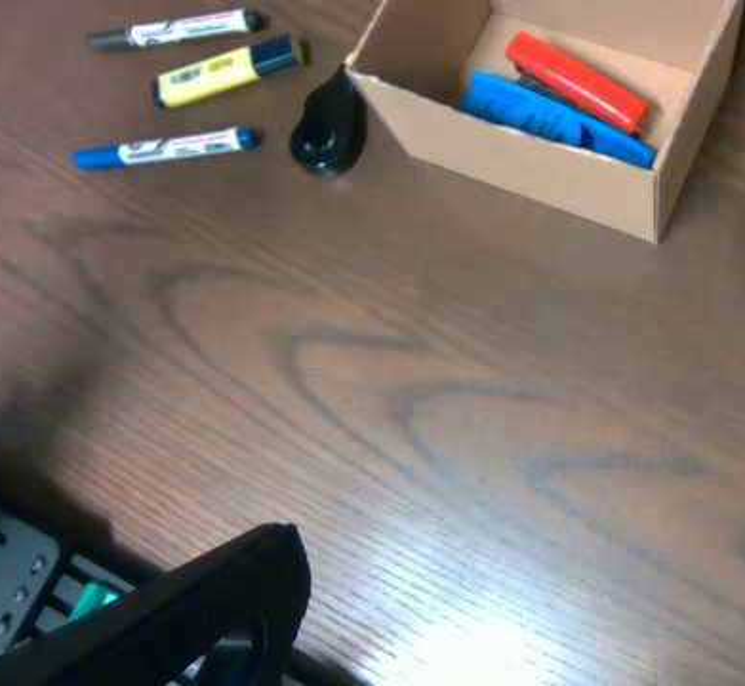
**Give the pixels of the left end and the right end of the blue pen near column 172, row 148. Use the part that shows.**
column 72, row 162 and column 259, row 136

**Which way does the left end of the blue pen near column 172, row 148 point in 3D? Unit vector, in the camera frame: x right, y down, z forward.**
x=-0.90, y=0.10, z=0.42

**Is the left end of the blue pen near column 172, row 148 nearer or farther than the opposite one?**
Farther.

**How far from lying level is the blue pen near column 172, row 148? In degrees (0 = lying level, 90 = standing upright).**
1°.

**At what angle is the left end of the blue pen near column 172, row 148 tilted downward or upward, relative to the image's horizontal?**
Down by 8°.

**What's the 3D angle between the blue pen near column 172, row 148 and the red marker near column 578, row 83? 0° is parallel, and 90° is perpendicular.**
39°.

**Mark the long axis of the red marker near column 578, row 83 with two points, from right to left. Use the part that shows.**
column 641, row 122 and column 511, row 41

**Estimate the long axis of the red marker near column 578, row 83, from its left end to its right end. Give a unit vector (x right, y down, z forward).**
x=0.76, y=0.55, z=-0.35

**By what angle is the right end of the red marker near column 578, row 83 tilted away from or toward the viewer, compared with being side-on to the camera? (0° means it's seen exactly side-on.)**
Toward by 18°.

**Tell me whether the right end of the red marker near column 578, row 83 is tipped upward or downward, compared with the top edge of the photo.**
Down.

